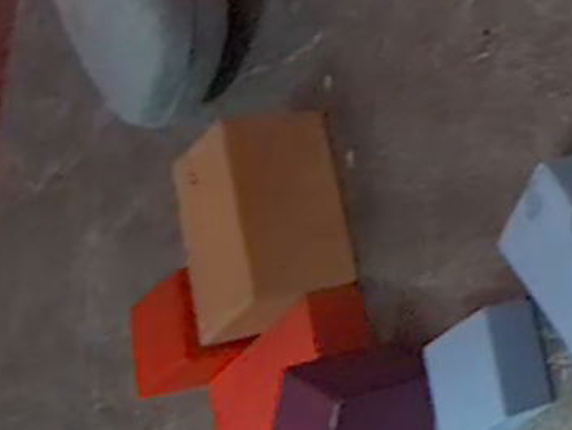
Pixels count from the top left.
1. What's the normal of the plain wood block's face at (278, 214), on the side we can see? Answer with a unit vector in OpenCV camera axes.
[0.41, -0.43, -0.80]
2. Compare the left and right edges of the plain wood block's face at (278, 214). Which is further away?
Right.
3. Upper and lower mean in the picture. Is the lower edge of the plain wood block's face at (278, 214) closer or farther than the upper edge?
Closer.
